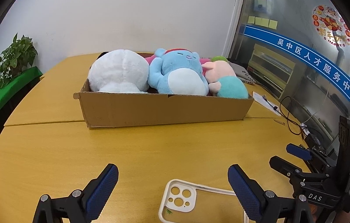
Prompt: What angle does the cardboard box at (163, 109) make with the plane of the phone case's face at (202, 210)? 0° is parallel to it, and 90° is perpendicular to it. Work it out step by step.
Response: Ends: left (73, 114); right (253, 111)
Axis, right to left (right, down, forward): [-0.94, 0.01, -0.35]
Other normal: [0.17, -0.80, -0.57]
Result: 2°

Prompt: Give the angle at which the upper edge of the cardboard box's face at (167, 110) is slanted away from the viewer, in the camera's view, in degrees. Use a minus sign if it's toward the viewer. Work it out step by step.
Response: Normal (right, down, forward): [0.28, 0.66, -0.70]
Result: -42

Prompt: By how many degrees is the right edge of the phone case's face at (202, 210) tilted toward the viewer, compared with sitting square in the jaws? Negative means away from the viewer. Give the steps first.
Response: Normal (right, down, forward): [0.17, -0.80, -0.57]
Line between the fingertips: [1.00, 0.01, 0.03]
Result: -9

